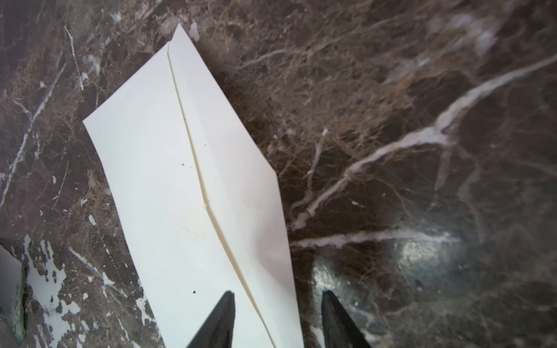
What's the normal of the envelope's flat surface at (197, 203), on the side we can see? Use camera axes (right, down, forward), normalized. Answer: (-0.33, 0.11, -0.94)
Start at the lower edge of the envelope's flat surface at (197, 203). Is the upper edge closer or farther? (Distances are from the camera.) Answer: Closer
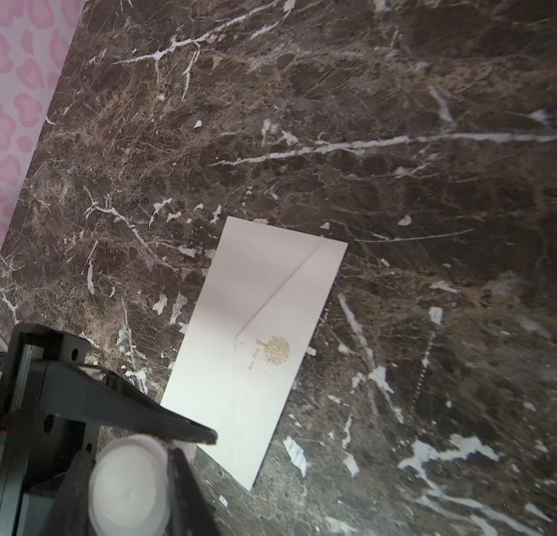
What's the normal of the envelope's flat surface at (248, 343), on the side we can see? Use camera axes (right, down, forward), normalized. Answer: (-0.19, -0.18, -0.96)
